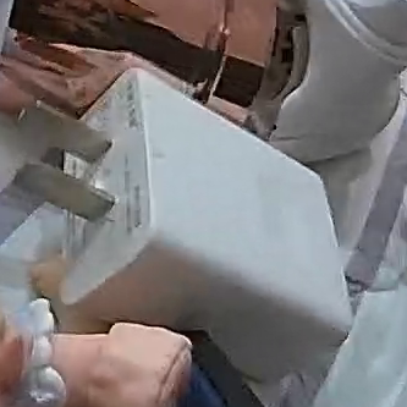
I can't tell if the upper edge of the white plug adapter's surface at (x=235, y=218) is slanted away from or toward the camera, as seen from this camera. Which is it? Away.
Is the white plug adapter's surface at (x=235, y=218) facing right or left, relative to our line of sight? Right.
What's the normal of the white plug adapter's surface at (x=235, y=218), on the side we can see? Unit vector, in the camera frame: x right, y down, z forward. [0.65, -0.52, -0.56]
